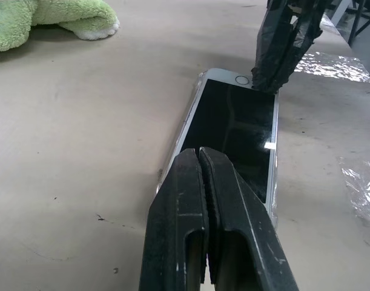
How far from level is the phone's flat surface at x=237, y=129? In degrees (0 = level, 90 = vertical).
3°
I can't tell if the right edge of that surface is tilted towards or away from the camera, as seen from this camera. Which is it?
away
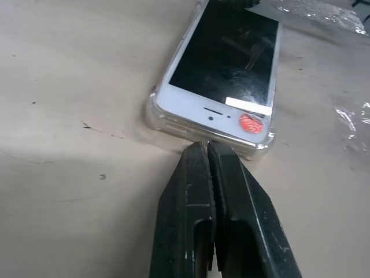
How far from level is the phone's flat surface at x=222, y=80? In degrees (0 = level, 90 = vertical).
2°
